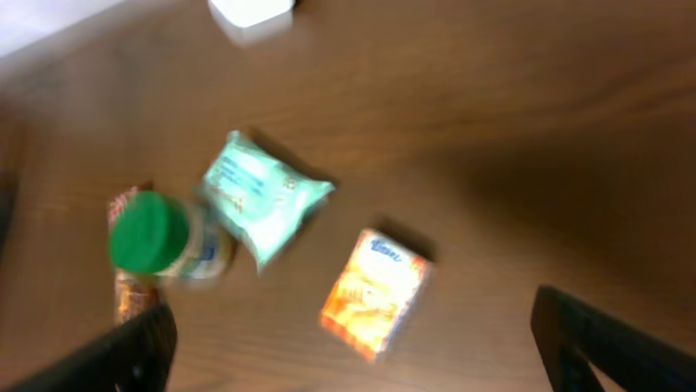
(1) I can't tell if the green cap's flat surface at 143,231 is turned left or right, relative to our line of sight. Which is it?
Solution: left
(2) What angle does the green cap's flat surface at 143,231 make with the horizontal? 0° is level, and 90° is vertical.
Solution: 5 degrees
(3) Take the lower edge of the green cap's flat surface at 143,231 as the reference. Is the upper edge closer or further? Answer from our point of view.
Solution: further
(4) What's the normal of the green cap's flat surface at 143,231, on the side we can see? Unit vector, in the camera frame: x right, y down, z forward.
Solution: [-0.30, -0.23, -0.93]
